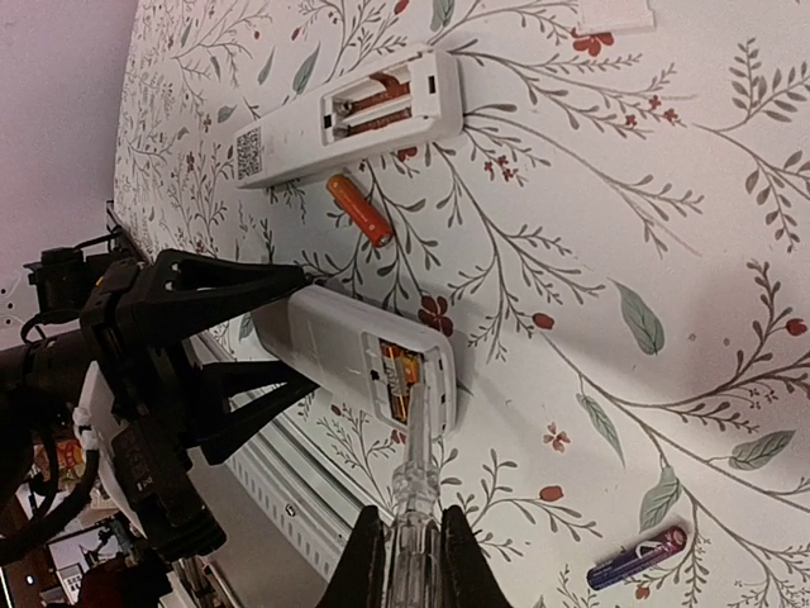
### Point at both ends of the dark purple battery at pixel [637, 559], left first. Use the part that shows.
[588, 583] and [685, 533]

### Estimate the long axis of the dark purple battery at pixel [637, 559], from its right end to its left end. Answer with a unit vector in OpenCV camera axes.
x=-0.45, y=0.70, z=0.55

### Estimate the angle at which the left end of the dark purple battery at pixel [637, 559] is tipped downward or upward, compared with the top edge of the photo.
27 deg down

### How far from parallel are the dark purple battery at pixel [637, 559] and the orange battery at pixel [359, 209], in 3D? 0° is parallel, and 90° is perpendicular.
88 deg

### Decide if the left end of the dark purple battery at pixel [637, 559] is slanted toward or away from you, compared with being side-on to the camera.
away

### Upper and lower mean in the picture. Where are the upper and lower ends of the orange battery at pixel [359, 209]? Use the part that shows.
[331, 177] and [388, 242]

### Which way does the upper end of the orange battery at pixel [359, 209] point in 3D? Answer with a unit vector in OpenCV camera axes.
x=-0.60, y=-0.72, z=0.35

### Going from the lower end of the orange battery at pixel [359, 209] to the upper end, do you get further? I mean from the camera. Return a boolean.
true

